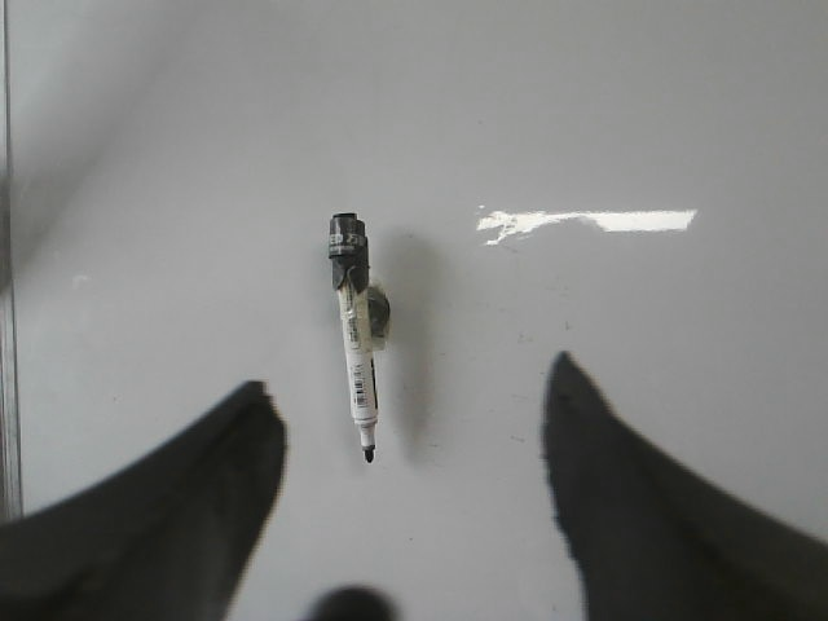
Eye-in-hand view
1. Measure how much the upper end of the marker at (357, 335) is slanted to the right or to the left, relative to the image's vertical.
to the left by 6 degrees
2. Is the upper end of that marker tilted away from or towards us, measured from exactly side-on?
towards us
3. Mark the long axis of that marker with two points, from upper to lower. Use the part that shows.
(343, 213) and (371, 462)
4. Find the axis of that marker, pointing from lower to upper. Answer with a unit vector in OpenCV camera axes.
[-0.10, -0.98, -0.18]
